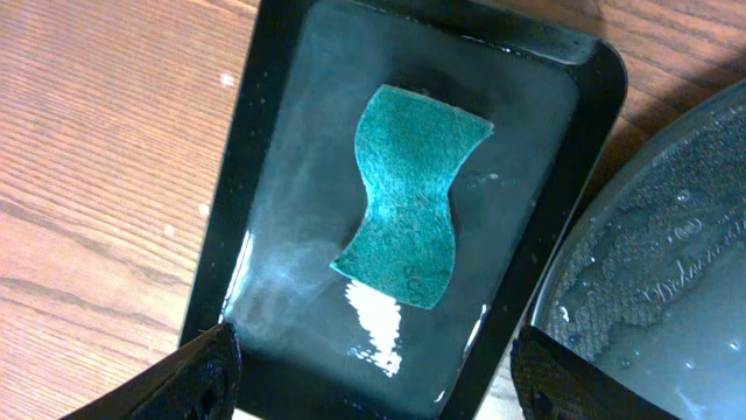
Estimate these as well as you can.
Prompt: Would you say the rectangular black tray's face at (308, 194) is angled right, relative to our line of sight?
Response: nope

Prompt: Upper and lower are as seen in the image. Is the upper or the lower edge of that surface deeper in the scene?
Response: lower

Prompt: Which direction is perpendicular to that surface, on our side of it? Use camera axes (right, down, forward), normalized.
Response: [-0.16, 0.18, -0.97]

